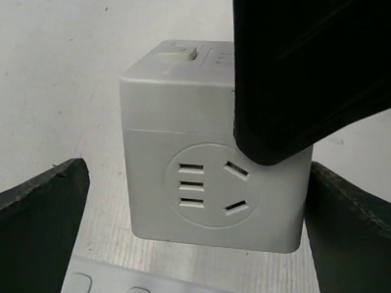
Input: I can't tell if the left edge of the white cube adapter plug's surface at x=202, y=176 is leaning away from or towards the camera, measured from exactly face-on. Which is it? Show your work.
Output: Normal (right, down, forward): (-0.16, 0.46, -0.87)
Result: away
